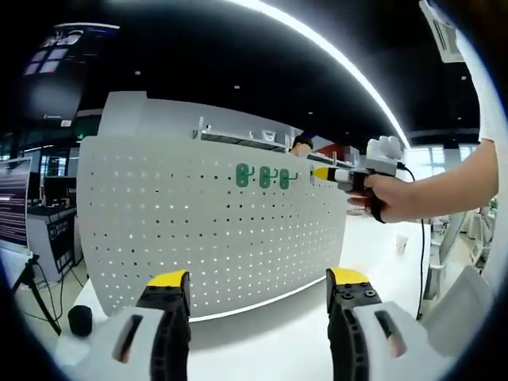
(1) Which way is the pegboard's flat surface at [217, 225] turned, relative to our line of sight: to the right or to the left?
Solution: To the right.
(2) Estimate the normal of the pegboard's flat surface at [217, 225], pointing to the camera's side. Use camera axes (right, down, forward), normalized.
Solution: [0.49, 0.03, -0.87]
